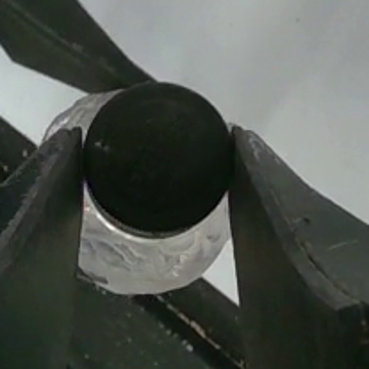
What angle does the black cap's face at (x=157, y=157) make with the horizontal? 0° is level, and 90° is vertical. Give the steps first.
Normal (right, down, forward): x=0.08, y=-0.04, z=-1.00
Up: x=-0.41, y=-0.04, z=-0.91
Result: 29°
